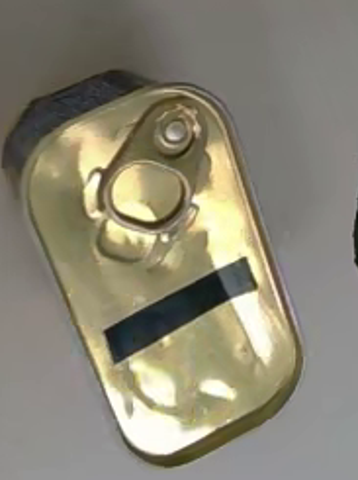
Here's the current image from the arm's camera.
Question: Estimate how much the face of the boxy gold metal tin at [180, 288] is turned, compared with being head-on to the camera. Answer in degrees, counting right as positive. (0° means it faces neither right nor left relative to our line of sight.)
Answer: 17

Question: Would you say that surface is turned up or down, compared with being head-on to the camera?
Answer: down

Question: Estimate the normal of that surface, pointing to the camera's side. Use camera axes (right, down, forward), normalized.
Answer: [0.27, 0.28, -0.92]

